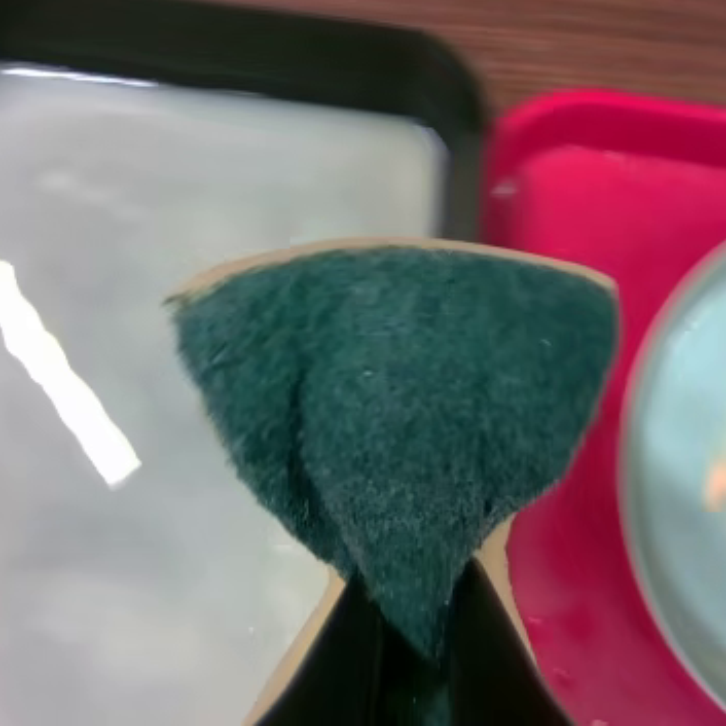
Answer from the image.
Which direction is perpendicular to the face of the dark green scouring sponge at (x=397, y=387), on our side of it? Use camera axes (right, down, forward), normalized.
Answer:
[-0.01, -0.04, -1.00]
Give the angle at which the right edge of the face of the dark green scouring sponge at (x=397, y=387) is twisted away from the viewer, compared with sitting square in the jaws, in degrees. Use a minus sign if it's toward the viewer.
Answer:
4
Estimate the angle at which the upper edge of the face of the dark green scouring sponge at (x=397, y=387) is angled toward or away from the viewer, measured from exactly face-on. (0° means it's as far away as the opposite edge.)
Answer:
0°
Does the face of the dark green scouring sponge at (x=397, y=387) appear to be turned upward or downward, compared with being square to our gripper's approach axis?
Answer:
up
